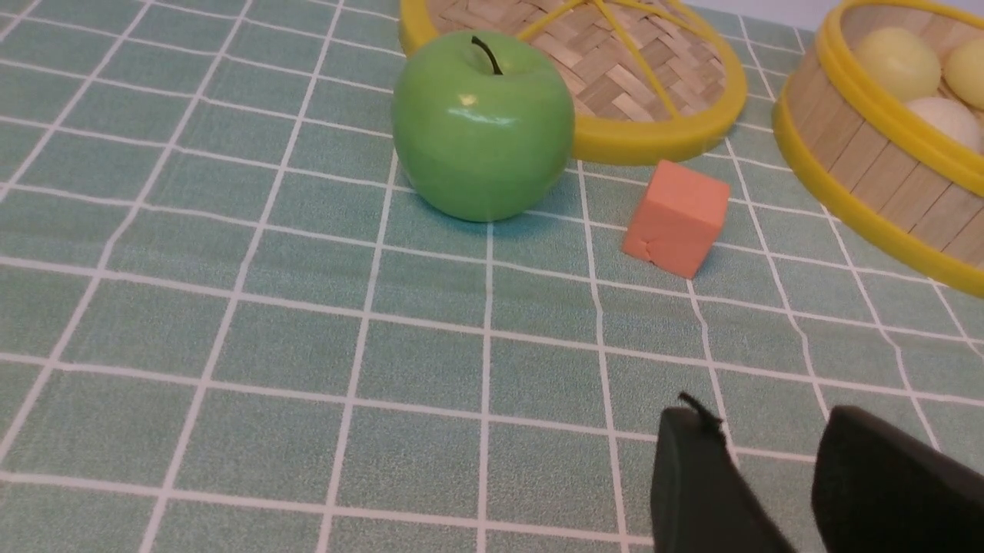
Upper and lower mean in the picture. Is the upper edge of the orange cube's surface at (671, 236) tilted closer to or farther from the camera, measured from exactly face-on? closer
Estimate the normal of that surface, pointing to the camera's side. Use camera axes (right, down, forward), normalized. (-0.33, 0.59, -0.74)
